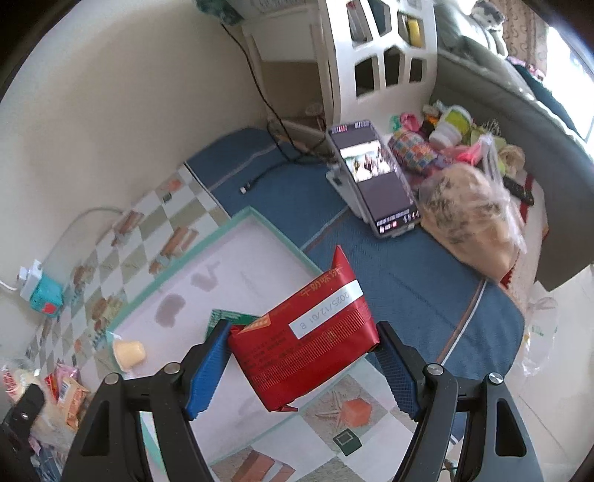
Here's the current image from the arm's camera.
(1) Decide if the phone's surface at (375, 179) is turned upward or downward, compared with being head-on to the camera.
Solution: up
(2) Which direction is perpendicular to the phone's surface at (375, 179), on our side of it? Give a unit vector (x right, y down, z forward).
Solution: [0.04, -0.12, -0.99]
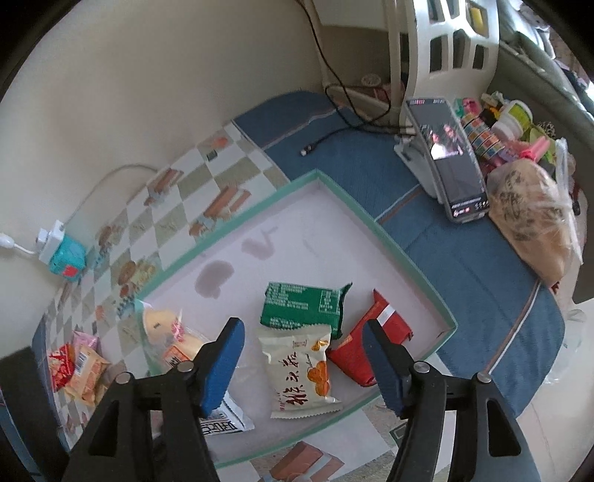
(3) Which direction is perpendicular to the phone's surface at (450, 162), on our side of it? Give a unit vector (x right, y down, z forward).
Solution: [-0.08, 0.00, -1.00]
